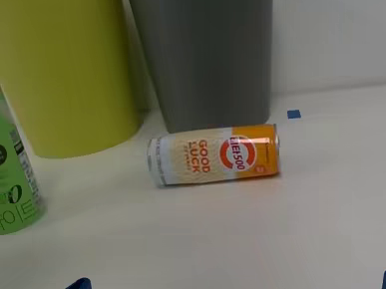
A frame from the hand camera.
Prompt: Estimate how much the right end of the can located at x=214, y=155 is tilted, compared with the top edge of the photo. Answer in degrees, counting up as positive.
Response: 8

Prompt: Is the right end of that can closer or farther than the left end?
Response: Closer

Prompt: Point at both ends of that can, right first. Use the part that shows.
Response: x=279, y=146 and x=148, y=165

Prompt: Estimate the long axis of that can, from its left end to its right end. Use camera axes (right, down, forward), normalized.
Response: x=0.97, y=-0.15, z=-0.19

